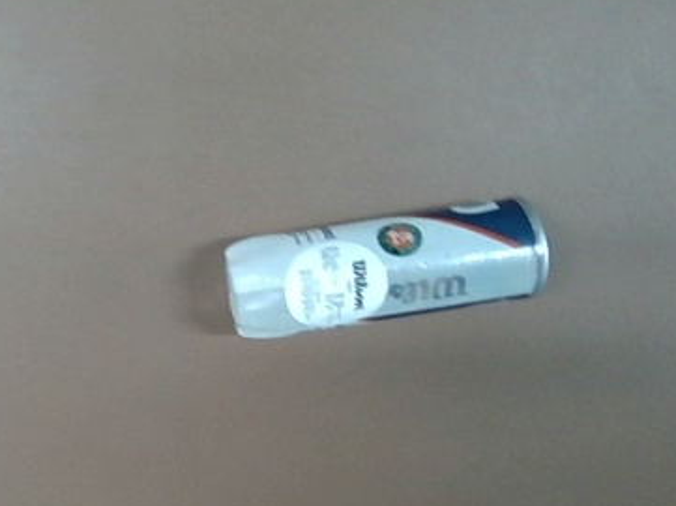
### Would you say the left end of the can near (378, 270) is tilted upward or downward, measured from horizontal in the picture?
Down.

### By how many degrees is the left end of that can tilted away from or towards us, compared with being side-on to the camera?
Towards by 15°.

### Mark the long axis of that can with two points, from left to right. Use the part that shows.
(229, 293) and (547, 245)

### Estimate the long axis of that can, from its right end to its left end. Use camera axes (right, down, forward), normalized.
x=-0.97, y=0.14, z=-0.21

